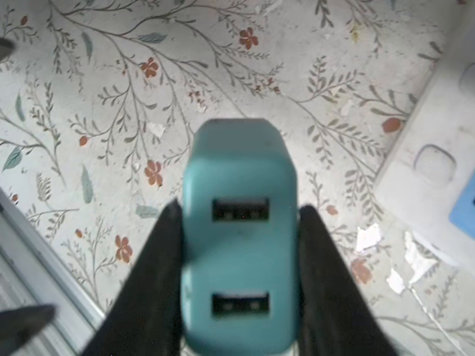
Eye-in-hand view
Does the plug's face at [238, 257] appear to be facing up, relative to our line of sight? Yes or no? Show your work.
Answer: Normal (right, down, forward): x=0.02, y=0.27, z=-0.96
Result: no
